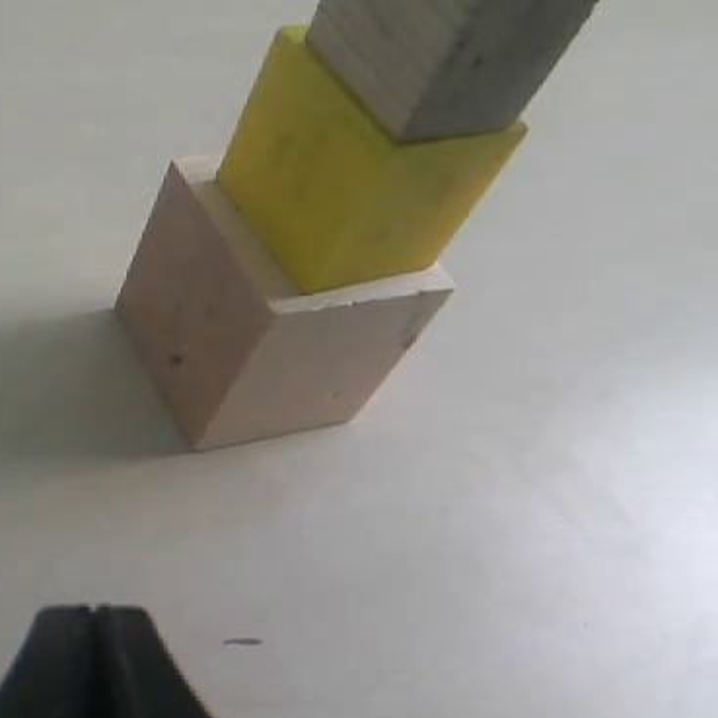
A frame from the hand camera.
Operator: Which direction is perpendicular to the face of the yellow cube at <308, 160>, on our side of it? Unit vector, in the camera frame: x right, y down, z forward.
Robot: (-0.70, 0.19, -0.69)
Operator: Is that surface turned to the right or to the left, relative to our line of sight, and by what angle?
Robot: 47° left
